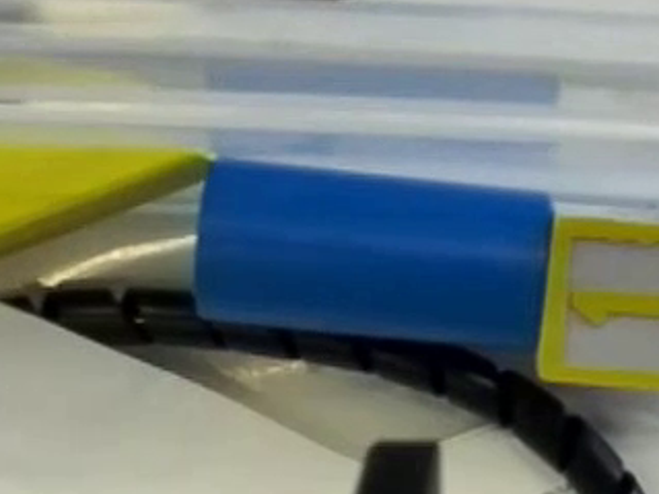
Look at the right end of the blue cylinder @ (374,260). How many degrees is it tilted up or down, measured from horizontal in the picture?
6° down
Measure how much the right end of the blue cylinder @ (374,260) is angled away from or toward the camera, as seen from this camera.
5° toward the camera
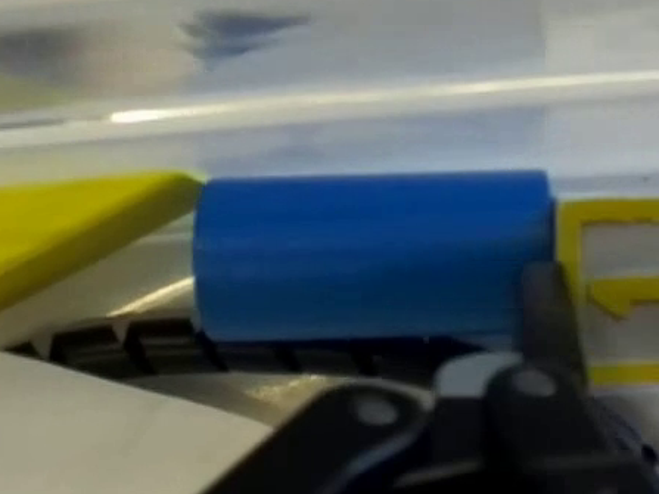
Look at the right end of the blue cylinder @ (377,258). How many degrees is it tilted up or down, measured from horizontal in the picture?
2° up
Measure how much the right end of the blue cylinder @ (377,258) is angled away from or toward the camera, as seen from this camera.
7° toward the camera
